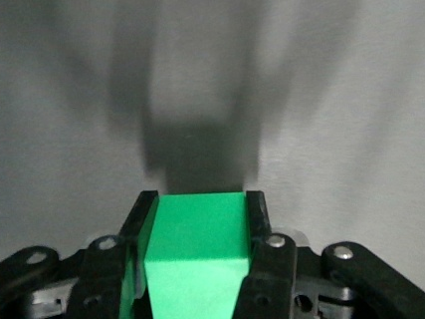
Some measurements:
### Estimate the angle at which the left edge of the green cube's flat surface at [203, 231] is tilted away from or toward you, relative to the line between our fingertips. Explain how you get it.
Normal (right, down, forward): x=-0.09, y=-0.84, z=-0.54
Line between the fingertips: x=1.00, y=-0.01, z=-0.04
Result: away from me by 3 degrees

